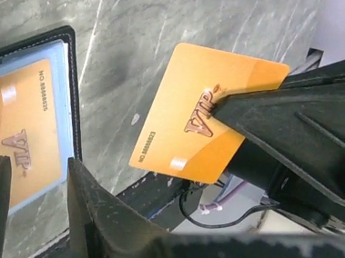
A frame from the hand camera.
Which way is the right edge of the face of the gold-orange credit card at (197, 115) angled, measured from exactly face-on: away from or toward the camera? Away from the camera.
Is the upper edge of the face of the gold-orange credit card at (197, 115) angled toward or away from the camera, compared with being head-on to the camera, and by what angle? 35° toward the camera.
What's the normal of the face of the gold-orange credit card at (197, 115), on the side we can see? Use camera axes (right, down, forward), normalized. x=0.11, y=0.60, z=-0.80
